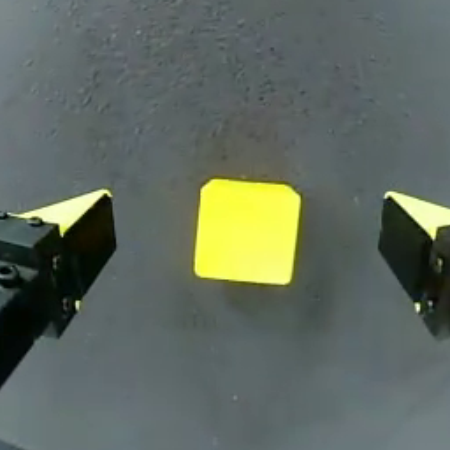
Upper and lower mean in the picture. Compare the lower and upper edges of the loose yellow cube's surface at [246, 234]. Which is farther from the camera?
lower
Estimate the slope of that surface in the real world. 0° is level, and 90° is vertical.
2°
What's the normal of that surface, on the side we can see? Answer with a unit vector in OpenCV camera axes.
(-0.07, 0.17, -0.98)
